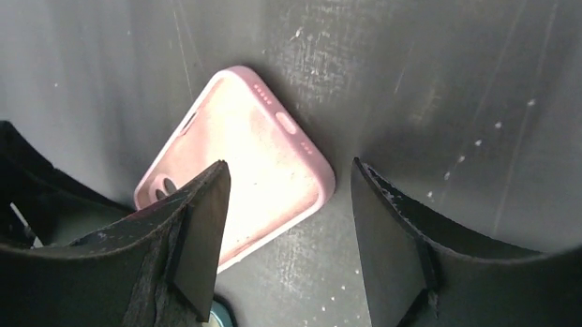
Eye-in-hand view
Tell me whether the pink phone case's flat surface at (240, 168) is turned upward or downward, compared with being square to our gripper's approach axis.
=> up
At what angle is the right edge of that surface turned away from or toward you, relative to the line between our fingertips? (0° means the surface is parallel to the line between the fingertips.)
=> toward by 34°
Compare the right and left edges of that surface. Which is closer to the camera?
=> right
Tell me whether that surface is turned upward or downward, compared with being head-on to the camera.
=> down
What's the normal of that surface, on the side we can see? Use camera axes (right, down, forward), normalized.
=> (-0.57, 0.38, -0.73)
